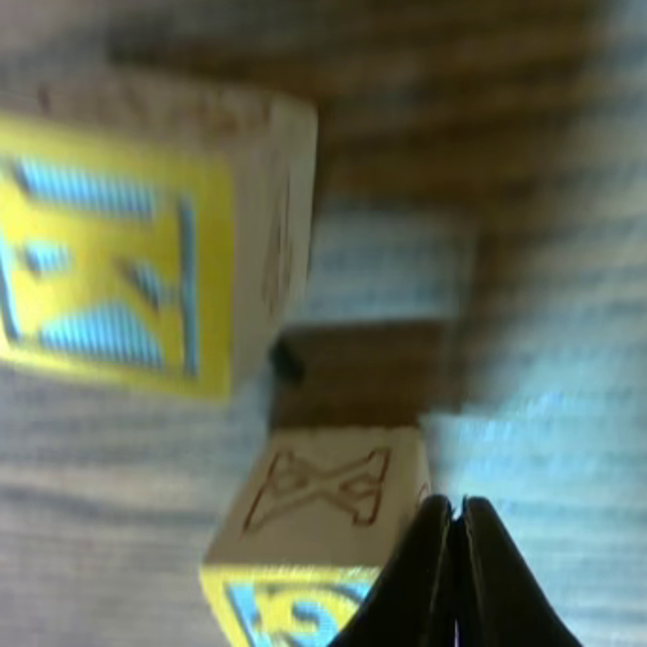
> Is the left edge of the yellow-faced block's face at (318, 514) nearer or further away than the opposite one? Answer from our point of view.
further away
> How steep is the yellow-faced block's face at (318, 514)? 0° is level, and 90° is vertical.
85 degrees
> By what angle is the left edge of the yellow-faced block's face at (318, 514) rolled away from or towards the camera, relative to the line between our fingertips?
away from the camera by 5 degrees
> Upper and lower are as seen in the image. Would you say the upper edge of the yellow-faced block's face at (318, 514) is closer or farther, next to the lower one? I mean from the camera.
farther
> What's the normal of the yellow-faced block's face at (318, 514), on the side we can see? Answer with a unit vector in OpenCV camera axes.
(-0.20, -0.82, -0.53)
